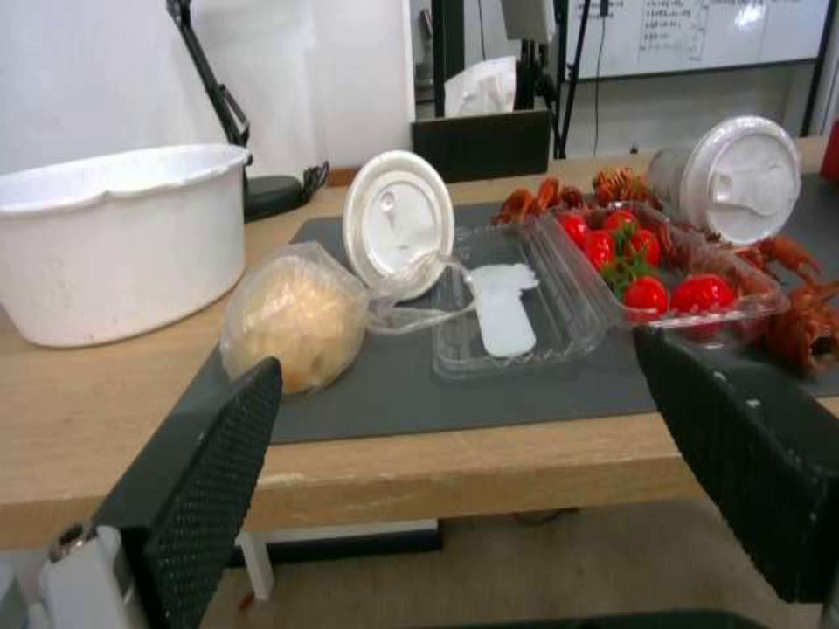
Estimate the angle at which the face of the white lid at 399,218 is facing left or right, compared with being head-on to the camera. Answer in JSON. {"direction": "right", "degrees": 9}
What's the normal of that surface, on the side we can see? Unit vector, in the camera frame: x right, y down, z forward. x=0.20, y=0.06, z=-0.98
